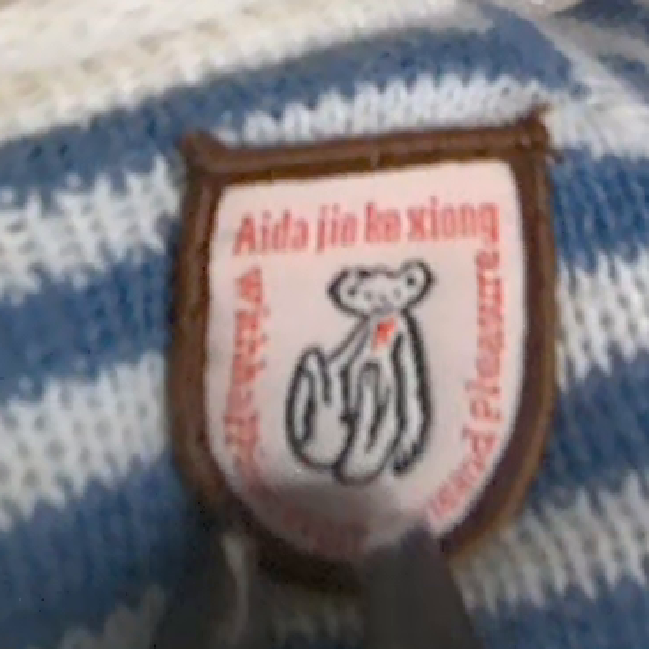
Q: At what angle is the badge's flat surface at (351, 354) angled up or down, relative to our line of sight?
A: 4° down
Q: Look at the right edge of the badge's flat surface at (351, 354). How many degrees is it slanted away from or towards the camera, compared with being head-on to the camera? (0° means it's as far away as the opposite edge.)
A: 5° away
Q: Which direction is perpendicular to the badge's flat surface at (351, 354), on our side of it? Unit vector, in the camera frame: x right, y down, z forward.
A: [0.07, 0.04, -1.00]
